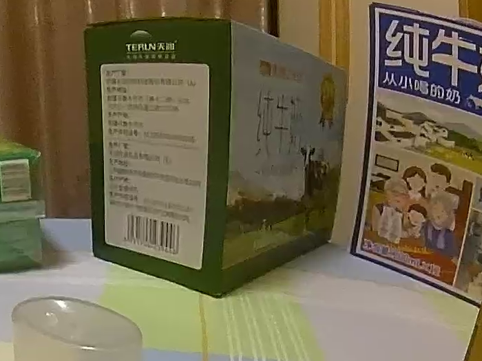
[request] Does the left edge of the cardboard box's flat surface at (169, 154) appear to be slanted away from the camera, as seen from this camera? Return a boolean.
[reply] true
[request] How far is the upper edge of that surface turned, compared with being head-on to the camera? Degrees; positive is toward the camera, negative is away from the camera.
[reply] 5
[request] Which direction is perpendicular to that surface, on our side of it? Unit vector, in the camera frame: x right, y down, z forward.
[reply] [-0.45, 0.08, -0.89]
